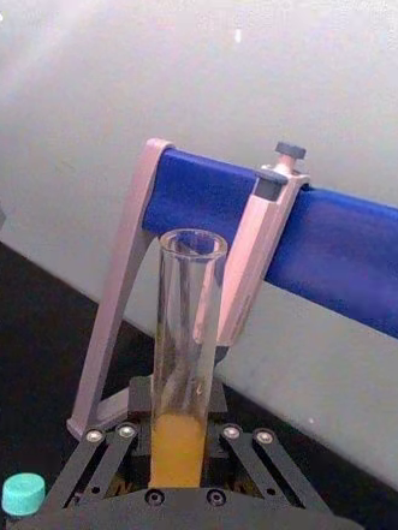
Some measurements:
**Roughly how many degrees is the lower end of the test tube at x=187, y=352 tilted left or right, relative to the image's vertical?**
left by 7°

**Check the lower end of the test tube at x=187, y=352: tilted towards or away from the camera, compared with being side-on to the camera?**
away

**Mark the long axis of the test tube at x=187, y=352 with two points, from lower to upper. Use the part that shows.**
x=170, y=489 and x=201, y=230

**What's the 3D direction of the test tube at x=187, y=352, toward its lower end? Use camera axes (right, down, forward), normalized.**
(-0.11, 0.90, 0.42)

